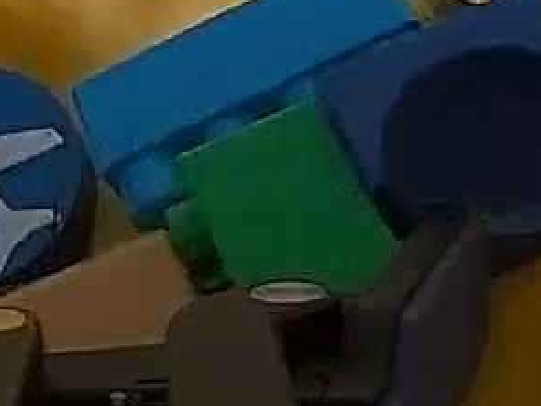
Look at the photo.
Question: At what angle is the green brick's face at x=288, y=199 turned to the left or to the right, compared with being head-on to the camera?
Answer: 11° to the left

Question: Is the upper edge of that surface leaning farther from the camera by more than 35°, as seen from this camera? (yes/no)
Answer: no

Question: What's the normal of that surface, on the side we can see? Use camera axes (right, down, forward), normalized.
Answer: [-0.19, -0.34, -0.92]

